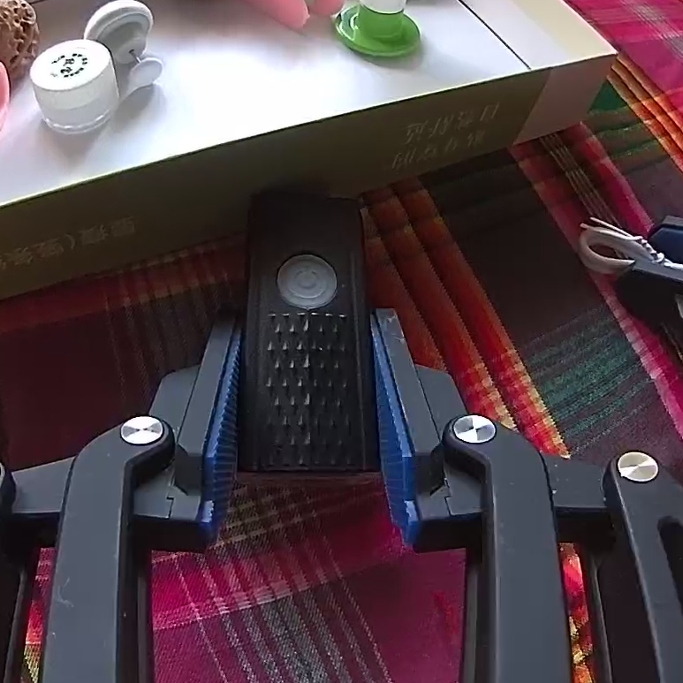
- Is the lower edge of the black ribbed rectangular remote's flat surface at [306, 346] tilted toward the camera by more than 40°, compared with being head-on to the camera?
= nope
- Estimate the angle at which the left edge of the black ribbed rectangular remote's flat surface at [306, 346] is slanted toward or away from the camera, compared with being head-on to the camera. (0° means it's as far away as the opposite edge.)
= toward by 5°
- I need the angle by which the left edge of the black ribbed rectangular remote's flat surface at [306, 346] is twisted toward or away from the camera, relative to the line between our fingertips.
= toward by 3°
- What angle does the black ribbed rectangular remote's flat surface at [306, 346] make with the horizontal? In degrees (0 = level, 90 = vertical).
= 3°
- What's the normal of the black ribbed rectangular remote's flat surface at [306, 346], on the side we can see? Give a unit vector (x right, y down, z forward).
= [0.13, -0.33, -0.94]
